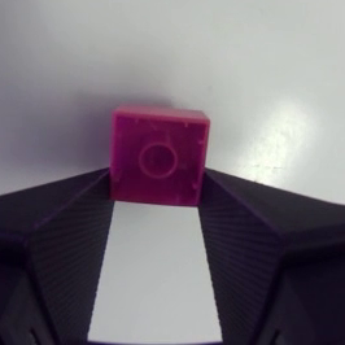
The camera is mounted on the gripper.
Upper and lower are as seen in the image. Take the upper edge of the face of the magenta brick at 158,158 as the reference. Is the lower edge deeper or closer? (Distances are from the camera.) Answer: deeper
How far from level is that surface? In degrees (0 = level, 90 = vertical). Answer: 5°
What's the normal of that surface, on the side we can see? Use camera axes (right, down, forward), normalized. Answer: x=0.03, y=0.37, z=-0.93
